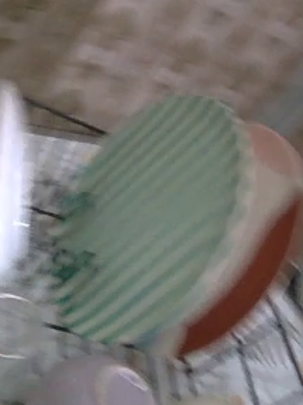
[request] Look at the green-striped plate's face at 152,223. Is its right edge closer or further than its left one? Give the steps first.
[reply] Normal (right, down, forward): x=-0.66, y=-0.42, z=-0.62
Result: Closer.
